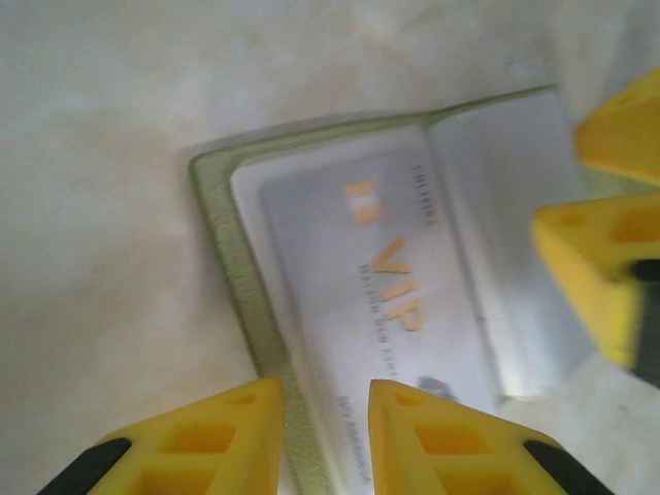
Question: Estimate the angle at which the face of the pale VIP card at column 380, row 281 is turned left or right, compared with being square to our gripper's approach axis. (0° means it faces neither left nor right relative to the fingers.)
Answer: right by 27°

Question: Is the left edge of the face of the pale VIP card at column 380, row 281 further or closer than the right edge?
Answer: closer

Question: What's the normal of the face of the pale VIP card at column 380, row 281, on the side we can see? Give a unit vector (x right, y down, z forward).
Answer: [0.41, -0.10, -0.91]

